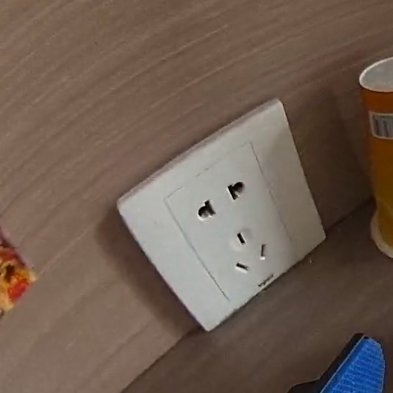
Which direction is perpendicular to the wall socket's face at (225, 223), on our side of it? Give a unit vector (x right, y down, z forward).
(0.27, 0.40, -0.88)
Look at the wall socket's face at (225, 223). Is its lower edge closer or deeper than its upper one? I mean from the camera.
deeper
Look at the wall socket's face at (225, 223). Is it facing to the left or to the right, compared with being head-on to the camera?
to the right
